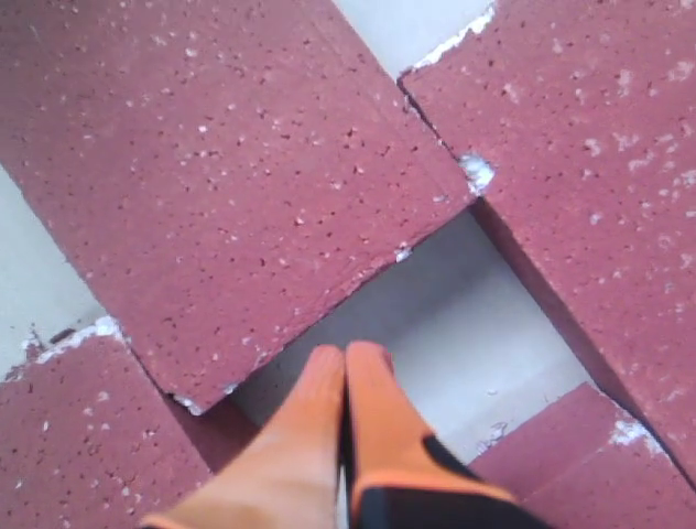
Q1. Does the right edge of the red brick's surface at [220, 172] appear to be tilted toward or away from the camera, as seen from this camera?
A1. Toward the camera

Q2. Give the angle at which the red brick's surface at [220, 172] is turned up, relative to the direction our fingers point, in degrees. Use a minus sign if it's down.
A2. 20

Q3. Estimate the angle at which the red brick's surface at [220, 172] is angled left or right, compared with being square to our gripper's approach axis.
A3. Left by 7 deg

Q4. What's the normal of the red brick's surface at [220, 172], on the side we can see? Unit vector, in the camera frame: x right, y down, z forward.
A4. (-0.10, 0.05, -0.99)

